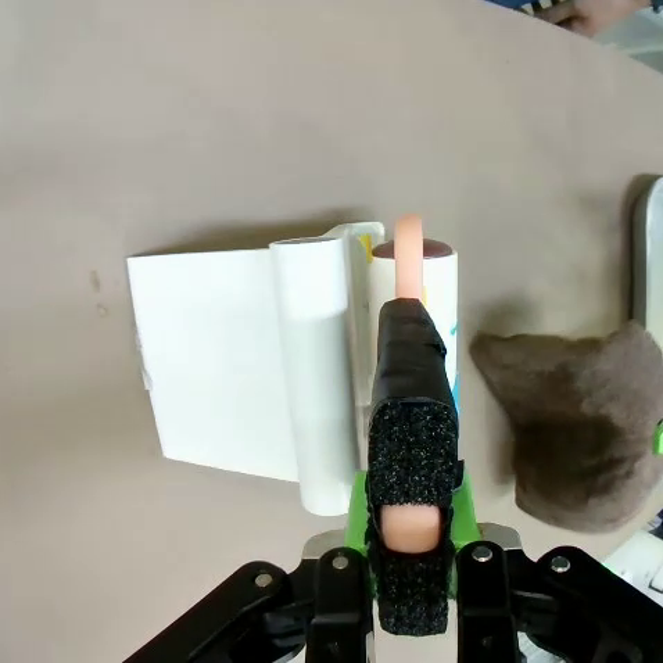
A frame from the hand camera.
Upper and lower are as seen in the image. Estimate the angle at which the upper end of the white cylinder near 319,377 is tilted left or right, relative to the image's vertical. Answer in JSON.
{"direction": "left", "degrees": 6}
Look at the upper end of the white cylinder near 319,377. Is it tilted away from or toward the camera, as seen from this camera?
Toward
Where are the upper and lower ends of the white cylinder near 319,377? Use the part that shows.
305,239 and 335,515
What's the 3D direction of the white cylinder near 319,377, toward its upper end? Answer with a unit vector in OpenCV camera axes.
(-0.09, -0.97, -0.25)
